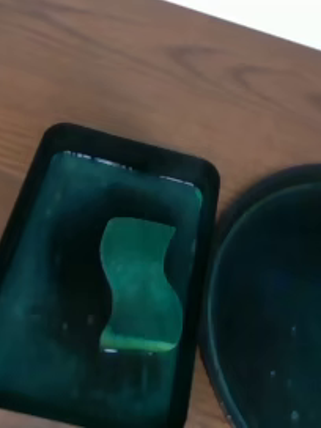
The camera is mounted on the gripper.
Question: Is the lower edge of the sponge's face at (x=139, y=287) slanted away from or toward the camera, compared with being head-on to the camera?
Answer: Toward

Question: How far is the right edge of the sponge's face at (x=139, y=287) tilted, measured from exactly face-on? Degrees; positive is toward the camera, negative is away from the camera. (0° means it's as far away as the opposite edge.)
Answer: -5

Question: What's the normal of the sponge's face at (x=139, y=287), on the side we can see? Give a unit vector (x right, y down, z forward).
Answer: [0.12, -0.44, -0.89]

